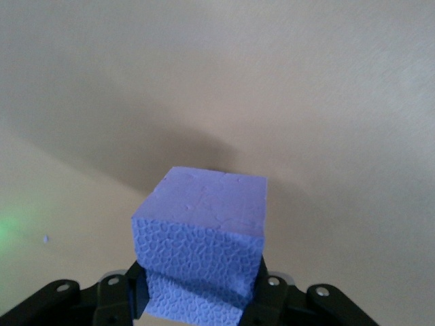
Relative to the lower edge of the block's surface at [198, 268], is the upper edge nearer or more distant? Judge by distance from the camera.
Nearer.
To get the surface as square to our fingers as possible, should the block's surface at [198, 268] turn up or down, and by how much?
Turn it 17 degrees up.
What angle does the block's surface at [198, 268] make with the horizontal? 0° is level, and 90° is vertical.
3 degrees.
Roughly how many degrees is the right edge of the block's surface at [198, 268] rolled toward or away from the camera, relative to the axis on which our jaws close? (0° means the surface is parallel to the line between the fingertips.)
9 degrees toward the camera.
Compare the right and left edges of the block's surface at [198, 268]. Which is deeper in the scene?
The left edge.
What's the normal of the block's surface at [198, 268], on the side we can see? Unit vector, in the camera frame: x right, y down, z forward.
[-0.16, 0.36, -0.92]
